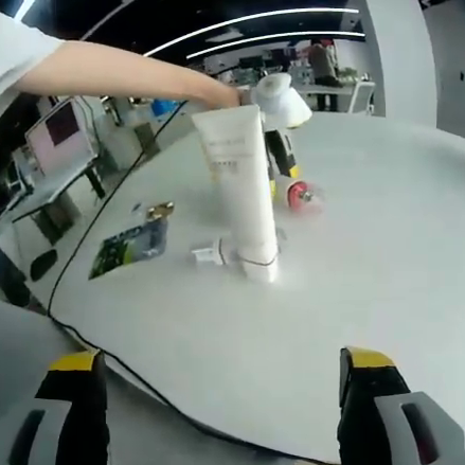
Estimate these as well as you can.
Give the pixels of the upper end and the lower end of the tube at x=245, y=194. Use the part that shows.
x=224, y=107 and x=263, y=283
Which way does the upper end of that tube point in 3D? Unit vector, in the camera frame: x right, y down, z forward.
x=-0.22, y=-0.80, z=-0.56
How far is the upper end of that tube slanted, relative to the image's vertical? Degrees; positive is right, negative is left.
-13
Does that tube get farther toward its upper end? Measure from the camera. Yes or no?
No.
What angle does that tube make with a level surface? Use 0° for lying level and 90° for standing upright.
87°.
